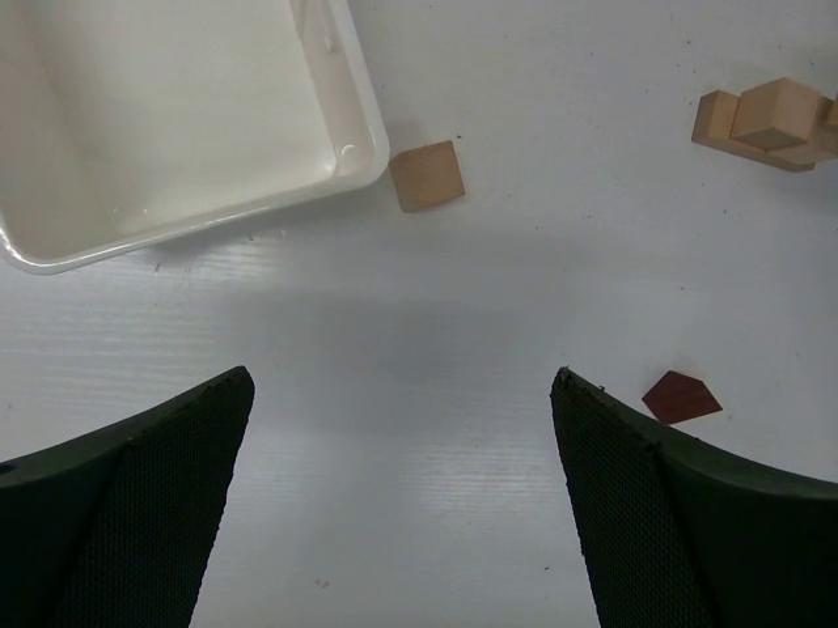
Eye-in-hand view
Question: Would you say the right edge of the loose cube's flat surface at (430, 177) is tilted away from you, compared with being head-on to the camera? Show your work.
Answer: Normal (right, down, forward): x=0.18, y=0.15, z=-0.97
Result: Yes.

